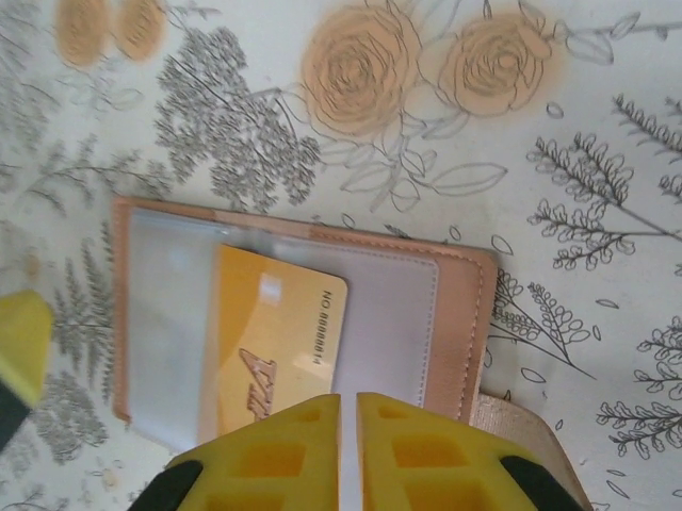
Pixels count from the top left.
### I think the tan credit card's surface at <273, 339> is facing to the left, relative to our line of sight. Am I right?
Yes

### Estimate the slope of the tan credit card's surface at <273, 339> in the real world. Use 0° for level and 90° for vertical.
1 deg

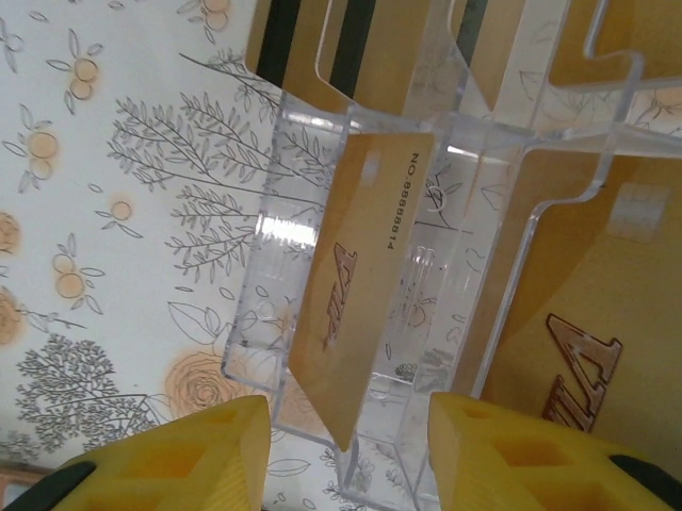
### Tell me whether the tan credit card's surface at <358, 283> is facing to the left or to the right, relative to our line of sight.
Left

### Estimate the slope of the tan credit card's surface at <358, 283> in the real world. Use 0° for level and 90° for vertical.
59 deg

